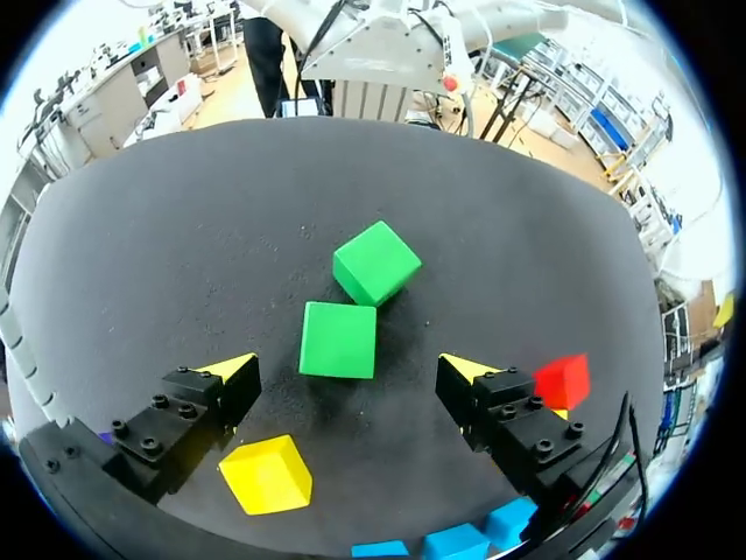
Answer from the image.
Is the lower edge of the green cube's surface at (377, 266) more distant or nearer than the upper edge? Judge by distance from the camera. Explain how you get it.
Normal (right, down, forward): [0.15, -0.34, -0.93]
Result: Nearer
